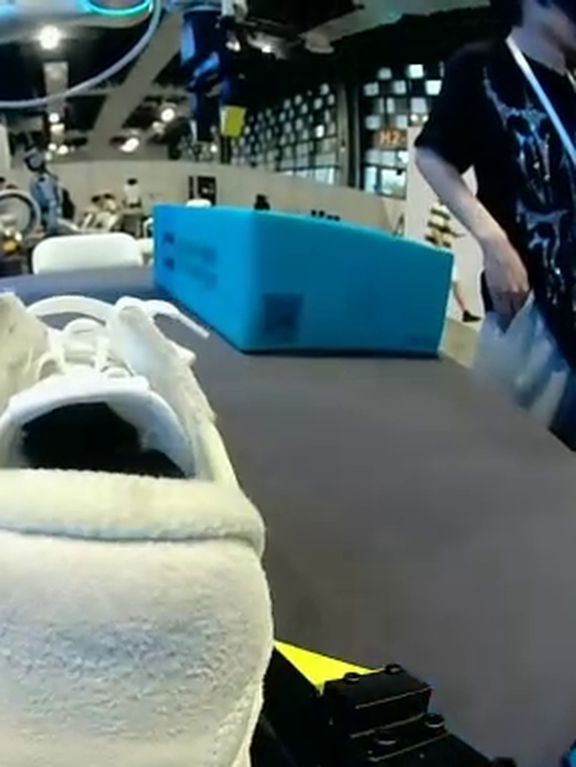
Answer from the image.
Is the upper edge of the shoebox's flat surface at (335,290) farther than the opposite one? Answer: no
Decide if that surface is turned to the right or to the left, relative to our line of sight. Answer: right
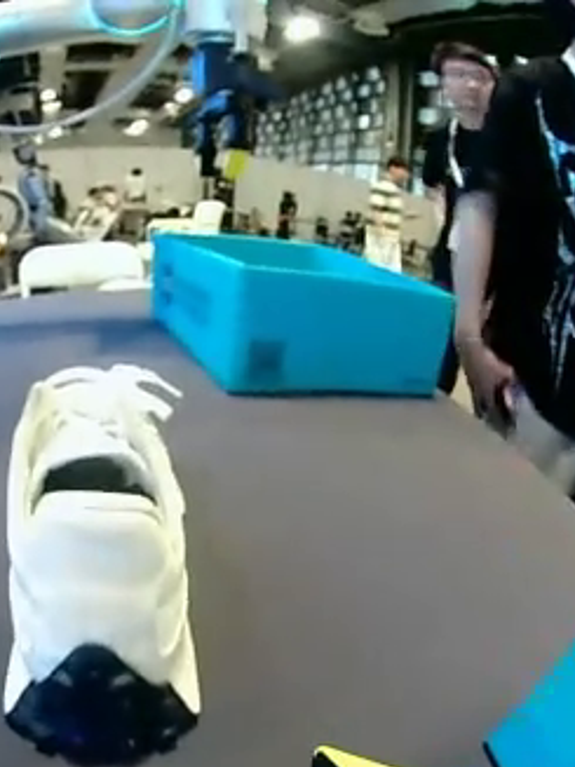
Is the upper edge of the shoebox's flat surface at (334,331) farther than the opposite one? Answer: no
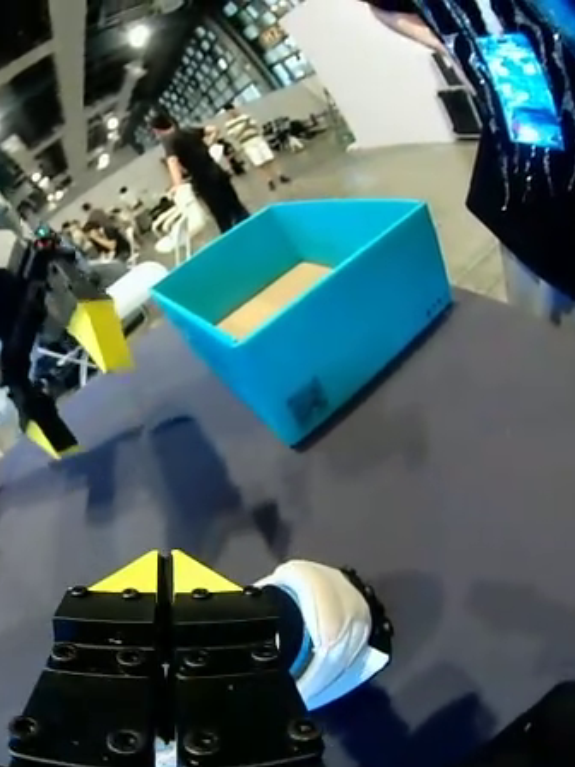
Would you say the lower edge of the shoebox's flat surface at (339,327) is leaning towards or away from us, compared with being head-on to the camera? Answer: away
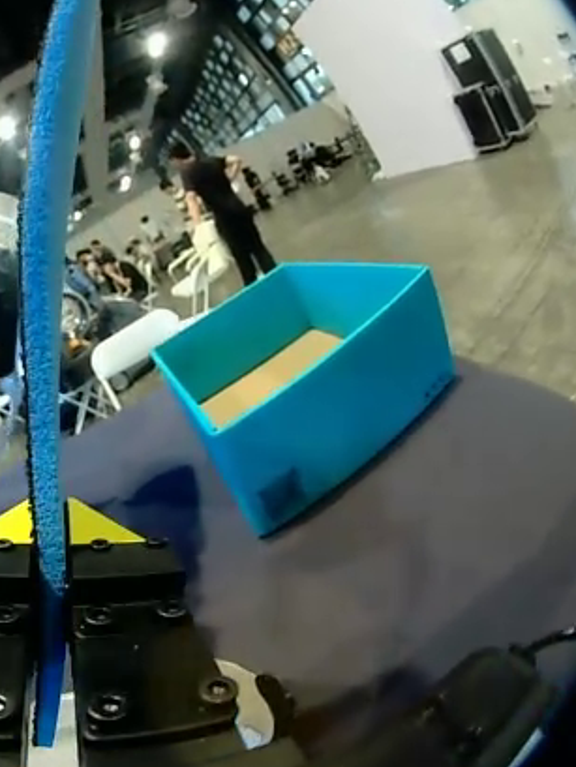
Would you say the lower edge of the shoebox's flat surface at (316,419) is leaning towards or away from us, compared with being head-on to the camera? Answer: away
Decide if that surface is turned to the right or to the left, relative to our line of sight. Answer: right
